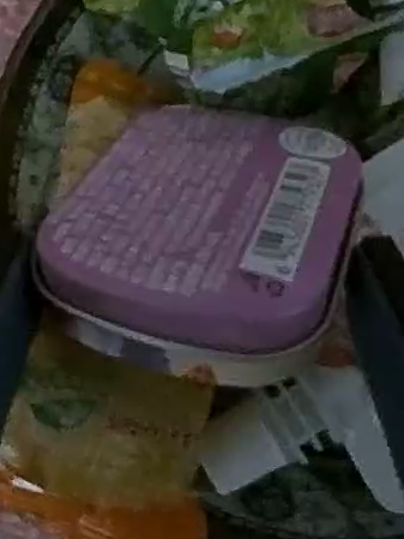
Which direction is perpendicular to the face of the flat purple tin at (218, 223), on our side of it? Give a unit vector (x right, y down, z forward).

(0.02, -0.72, -0.70)

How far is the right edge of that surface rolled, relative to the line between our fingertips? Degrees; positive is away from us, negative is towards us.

0

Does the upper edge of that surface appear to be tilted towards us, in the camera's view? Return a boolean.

false

